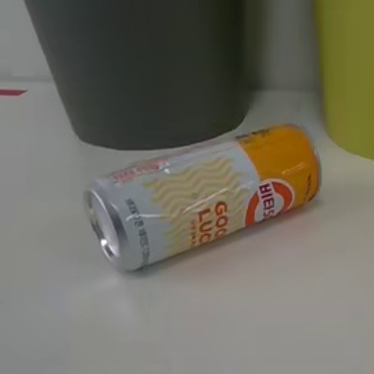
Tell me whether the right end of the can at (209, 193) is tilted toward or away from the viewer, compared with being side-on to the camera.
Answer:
away
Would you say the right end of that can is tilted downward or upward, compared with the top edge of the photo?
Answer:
up
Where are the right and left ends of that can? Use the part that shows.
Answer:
(318, 156) and (95, 233)
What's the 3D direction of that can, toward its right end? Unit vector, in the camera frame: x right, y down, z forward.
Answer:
x=0.88, y=-0.31, z=0.37
